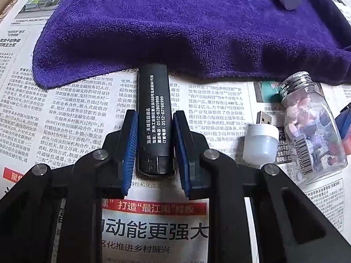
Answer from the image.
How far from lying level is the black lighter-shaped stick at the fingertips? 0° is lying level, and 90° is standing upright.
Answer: 0 degrees
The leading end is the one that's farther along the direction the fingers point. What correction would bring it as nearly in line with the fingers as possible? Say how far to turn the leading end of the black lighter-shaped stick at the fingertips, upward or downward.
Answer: Turn it 38 degrees downward
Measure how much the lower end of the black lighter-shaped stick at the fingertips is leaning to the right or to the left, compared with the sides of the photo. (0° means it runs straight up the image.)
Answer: 2 degrees to the right
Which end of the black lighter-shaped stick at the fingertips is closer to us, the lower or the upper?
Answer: The lower end
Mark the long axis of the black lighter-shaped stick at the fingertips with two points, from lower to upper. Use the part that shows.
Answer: column 156, row 176 and column 153, row 64
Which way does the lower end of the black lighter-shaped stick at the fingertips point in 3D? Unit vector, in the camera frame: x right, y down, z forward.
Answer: x=0.07, y=0.95, z=-0.31
